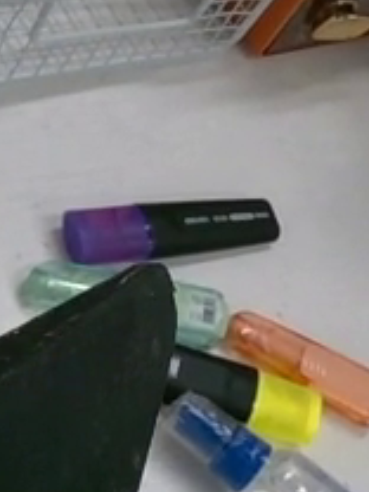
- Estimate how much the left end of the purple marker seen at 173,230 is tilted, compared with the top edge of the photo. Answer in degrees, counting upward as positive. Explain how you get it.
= Ends: left 63,241; right 277,219
Result: -6
